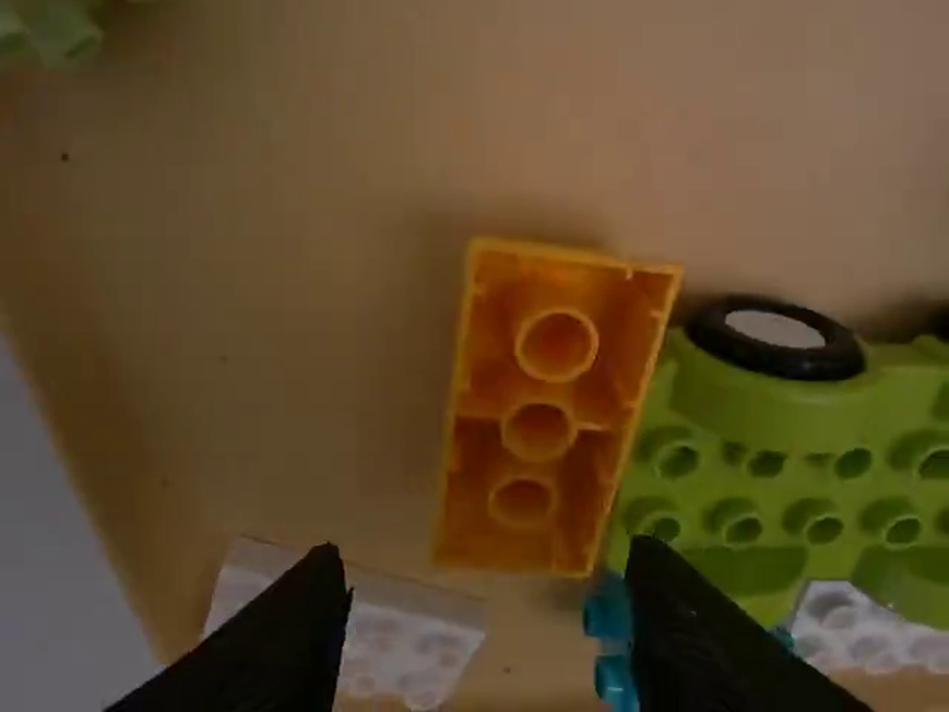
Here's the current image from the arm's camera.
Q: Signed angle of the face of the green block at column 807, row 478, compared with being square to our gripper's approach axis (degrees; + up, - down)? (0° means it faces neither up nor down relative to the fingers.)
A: -1
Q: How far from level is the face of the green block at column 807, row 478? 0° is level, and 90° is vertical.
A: 2°.
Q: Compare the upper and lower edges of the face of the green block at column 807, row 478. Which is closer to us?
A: Upper.
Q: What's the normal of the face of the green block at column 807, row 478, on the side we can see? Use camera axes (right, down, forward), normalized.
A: [0.02, 0.45, -0.89]
